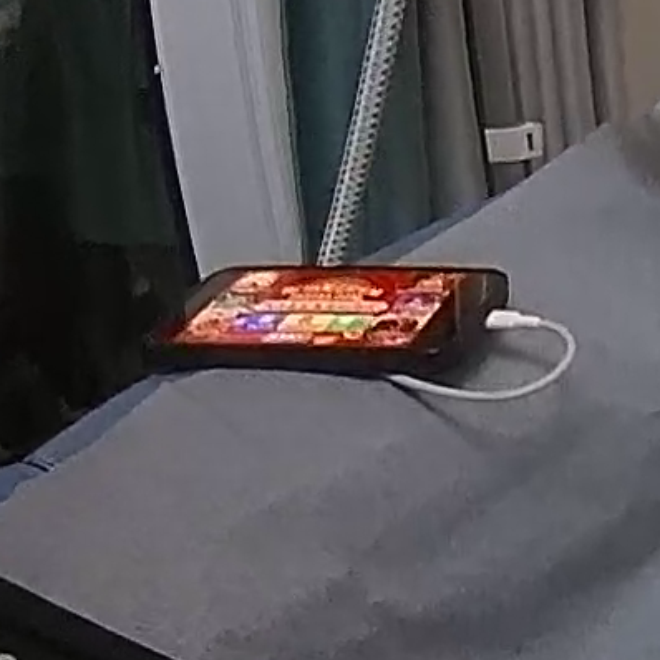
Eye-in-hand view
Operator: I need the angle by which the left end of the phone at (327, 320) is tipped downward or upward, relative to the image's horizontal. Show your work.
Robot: Ends: left (150, 321); right (505, 324)
Result: 0 degrees.
